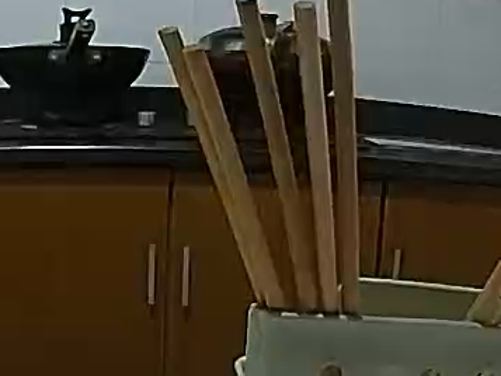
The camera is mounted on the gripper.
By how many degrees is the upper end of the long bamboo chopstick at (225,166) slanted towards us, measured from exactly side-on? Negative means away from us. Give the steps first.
Ends: upper (173,24); lower (273,310)
Axis, lower to upper (right, down, forward): x=-0.26, y=-0.84, z=-0.47
Result: 27
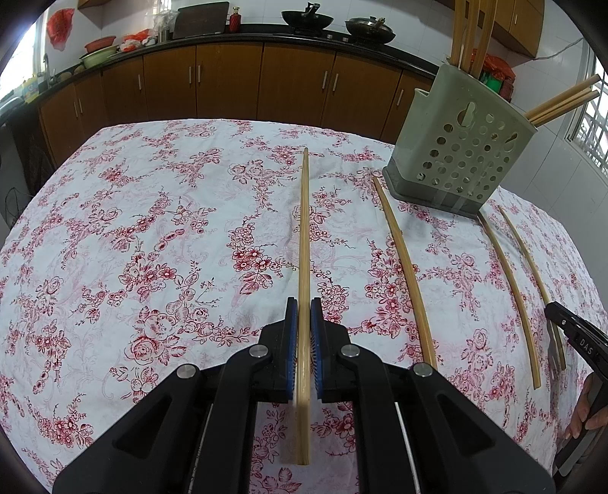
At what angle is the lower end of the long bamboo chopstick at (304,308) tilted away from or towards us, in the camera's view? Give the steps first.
Ends: lower (302,466); upper (305,147)
Axis, upper to lower (right, down, forward): x=-0.01, y=0.78, z=-0.63
Result: Towards by 41°.
